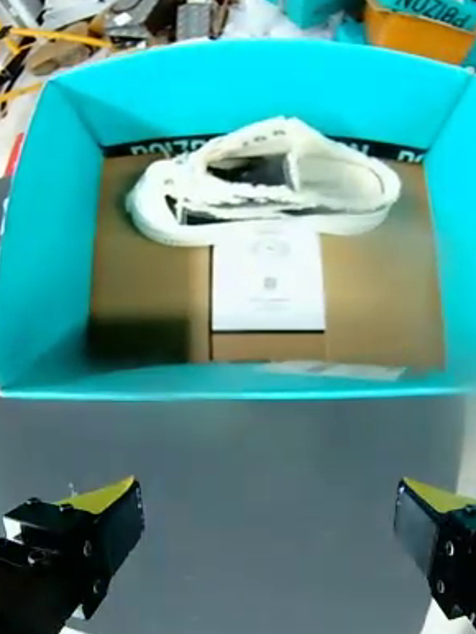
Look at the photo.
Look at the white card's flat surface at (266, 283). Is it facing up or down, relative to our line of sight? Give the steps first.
Normal (right, down, forward): [-0.08, -0.11, -0.99]
Result: Up.

